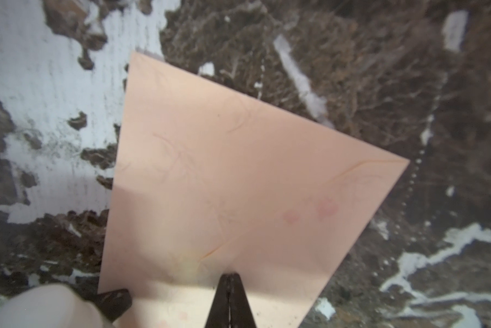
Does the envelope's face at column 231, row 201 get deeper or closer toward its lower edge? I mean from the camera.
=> Deeper.
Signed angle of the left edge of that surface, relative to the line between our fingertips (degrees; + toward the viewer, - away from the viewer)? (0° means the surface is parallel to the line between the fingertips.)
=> -5
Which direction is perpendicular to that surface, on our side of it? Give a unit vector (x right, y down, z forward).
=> x=0.01, y=0.29, z=-0.96
